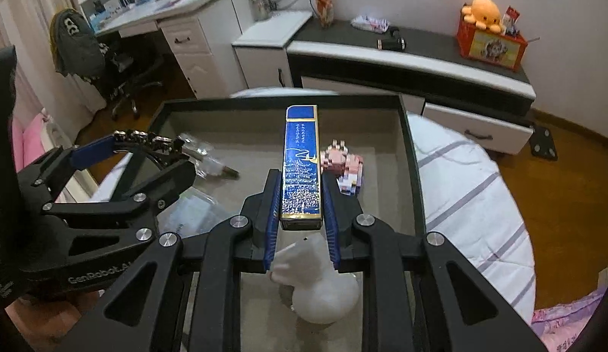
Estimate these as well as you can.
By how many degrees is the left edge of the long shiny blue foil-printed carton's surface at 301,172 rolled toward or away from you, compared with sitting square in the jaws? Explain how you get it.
Normal (right, down, forward): x=-0.02, y=-0.47, z=-0.88
Line between the fingertips: x=1.00, y=0.00, z=0.02
Result: away by 2°
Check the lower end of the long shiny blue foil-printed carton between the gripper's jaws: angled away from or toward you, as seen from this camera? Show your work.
Ends: lower 301,230; upper 301,105
Axis, upper to lower (right, down, forward): x=0.01, y=0.88, z=-0.47
Result: toward
